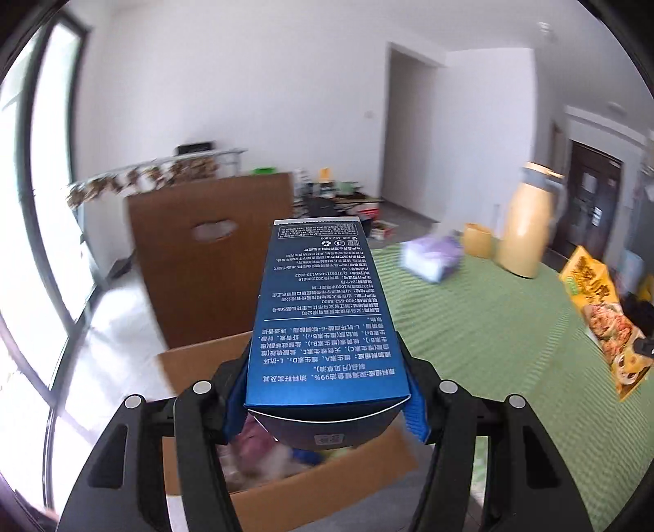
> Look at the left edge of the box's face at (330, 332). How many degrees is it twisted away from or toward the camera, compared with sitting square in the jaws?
Away by 1 degree
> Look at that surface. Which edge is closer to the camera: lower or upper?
Lower
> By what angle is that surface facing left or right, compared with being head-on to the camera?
Right by 2 degrees
